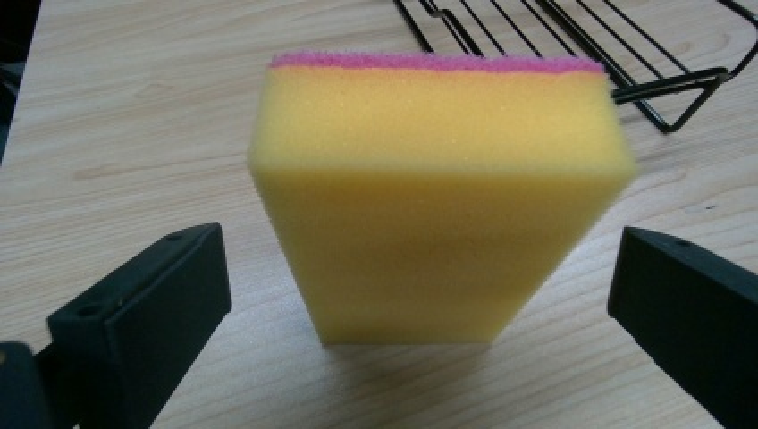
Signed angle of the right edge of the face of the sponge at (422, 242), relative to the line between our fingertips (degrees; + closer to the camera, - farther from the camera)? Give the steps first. Normal (right, down, forward): (0.01, 0.83, -0.56)
Line between the fingertips: (1.00, 0.00, 0.00)
Result: -1
